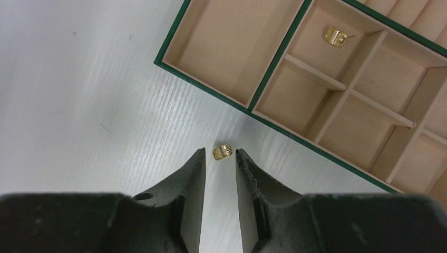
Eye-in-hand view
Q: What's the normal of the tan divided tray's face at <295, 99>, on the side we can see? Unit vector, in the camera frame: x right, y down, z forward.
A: [-0.06, 0.12, -0.99]
